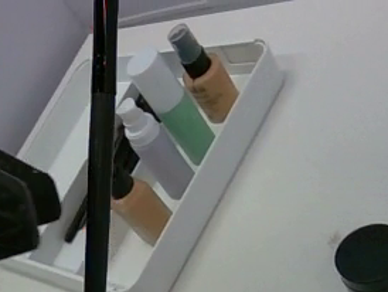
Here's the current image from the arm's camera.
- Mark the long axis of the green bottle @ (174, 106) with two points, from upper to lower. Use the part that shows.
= (137, 53) and (208, 156)
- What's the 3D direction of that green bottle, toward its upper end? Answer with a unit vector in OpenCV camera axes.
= (-0.50, -0.68, -0.53)
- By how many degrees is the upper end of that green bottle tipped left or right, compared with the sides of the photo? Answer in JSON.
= {"direction": "left", "degrees": 35}
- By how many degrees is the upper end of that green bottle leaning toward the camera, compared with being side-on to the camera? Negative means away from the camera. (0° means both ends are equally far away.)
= 29
